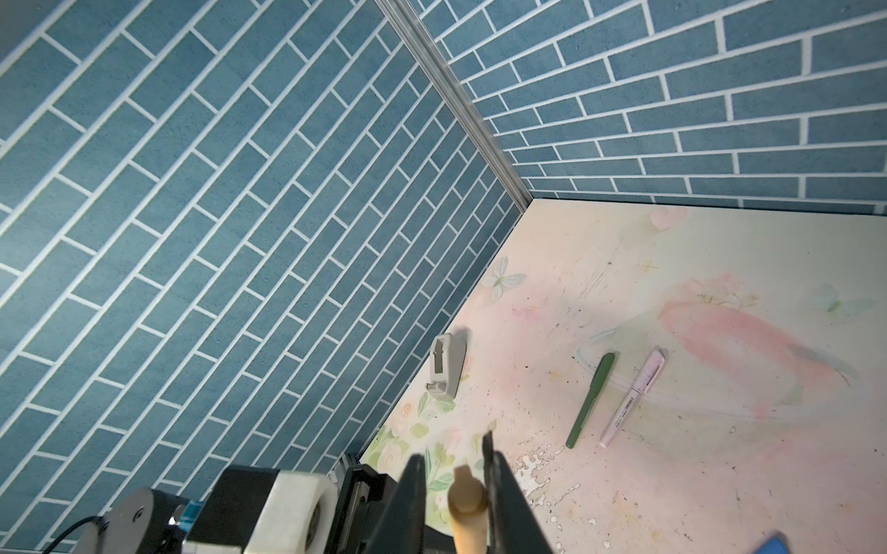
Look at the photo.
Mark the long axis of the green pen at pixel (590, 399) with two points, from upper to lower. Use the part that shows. (610, 352) and (568, 448)
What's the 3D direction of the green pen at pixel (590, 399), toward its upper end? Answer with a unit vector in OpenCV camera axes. [0.52, -0.83, 0.22]
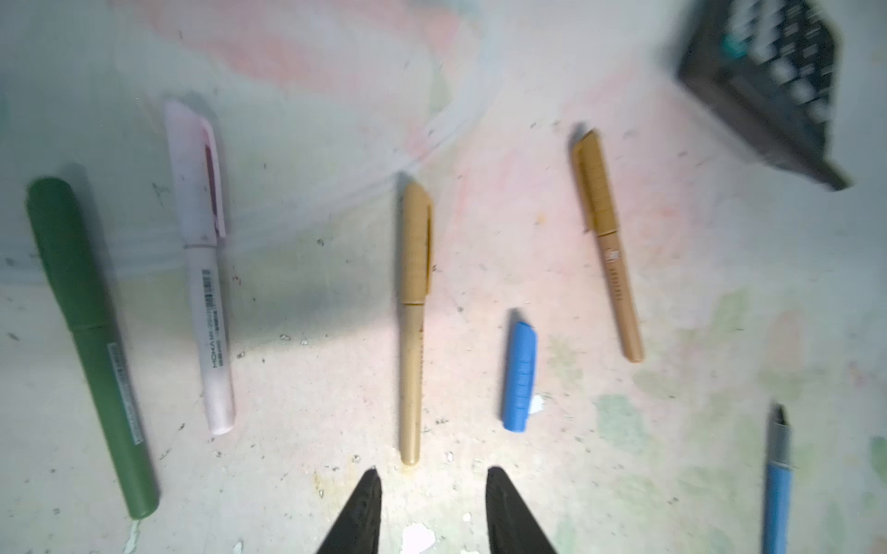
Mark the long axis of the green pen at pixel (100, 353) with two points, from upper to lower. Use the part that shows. (50, 176) and (147, 516)
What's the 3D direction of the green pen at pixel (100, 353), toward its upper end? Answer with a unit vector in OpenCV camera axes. [-0.18, -0.98, -0.03]
